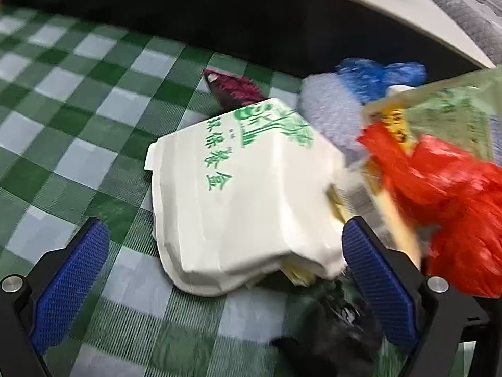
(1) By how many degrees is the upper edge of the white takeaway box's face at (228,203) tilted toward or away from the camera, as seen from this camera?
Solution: Away by 25 deg
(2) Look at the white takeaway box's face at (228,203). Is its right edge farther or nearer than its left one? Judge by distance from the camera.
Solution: Nearer
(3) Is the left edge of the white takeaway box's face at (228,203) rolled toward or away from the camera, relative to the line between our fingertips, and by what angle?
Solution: Away by 22 deg
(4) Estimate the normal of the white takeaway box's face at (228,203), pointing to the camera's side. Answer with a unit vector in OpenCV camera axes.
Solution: x=-0.30, y=-0.42, z=-0.85
